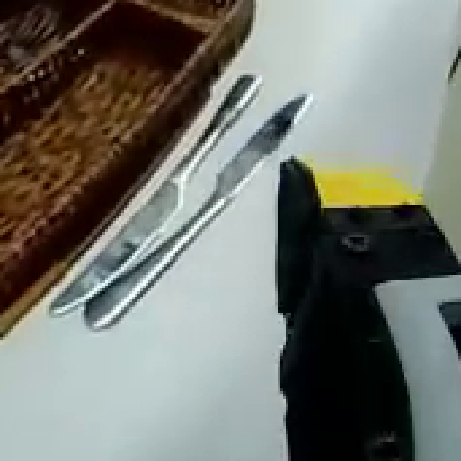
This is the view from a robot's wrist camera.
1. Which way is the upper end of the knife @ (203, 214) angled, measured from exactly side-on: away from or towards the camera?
Away
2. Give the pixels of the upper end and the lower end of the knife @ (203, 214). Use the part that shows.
(303, 91) and (90, 325)
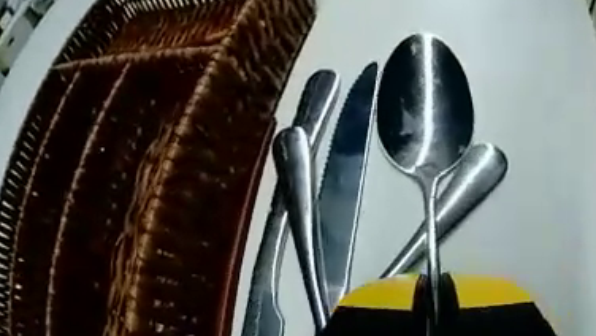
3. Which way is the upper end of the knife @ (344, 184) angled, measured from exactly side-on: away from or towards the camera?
Away
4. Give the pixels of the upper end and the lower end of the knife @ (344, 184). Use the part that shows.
(365, 60) and (330, 308)
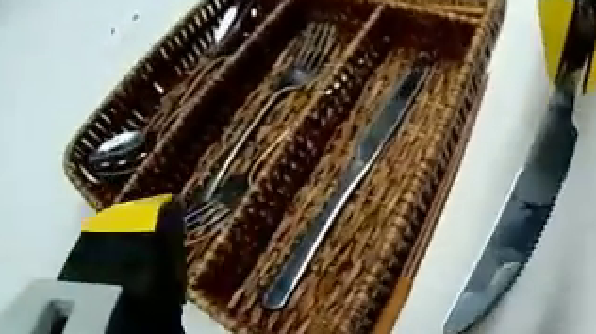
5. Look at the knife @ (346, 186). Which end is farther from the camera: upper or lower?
Upper
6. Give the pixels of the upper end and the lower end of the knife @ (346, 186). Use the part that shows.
(423, 61) and (267, 307)
